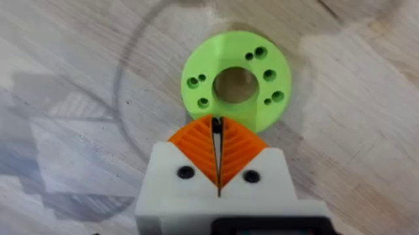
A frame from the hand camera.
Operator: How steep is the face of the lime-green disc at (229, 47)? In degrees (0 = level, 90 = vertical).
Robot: 1°
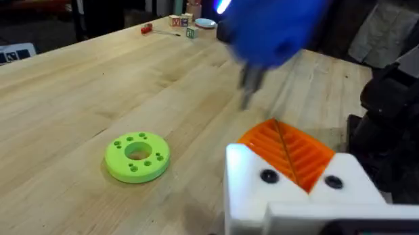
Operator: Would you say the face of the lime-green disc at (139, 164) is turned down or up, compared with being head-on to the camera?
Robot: up
